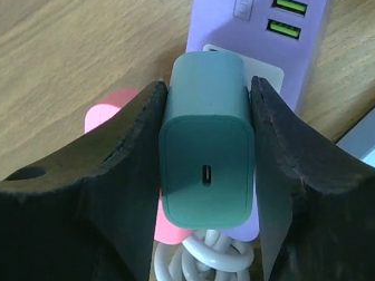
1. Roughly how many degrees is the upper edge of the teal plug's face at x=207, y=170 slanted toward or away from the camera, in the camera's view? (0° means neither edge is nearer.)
39° toward the camera
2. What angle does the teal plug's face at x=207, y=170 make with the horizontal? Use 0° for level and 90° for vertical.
18°
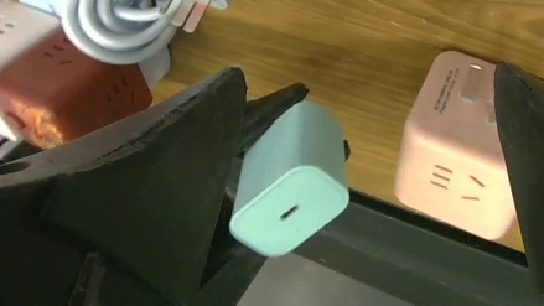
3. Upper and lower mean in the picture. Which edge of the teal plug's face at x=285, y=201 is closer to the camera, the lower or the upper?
The upper edge
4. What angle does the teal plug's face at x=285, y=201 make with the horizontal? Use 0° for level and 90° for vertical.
32°
